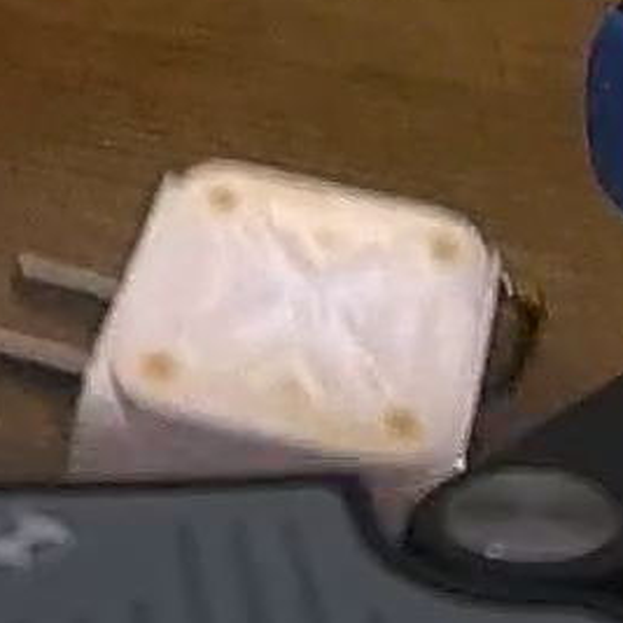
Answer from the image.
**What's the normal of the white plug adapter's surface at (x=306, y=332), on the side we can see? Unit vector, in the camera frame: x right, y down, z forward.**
[0.13, -0.62, -0.78]

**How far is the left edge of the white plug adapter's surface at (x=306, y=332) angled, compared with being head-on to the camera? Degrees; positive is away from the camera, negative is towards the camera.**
-10

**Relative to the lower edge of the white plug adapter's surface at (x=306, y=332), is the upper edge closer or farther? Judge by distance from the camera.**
Farther

